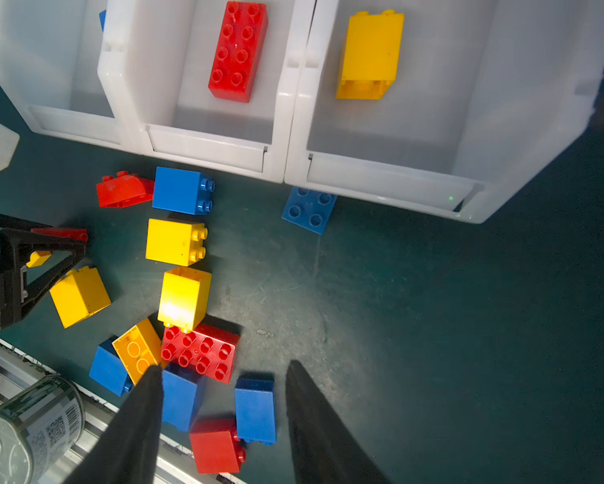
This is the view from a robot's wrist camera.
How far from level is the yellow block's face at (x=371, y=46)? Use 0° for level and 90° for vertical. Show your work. Normal (right, down, forward): x=0.04, y=0.07, z=-1.00
Up: x=0.02, y=0.08, z=-1.00
Result: 1 degree.
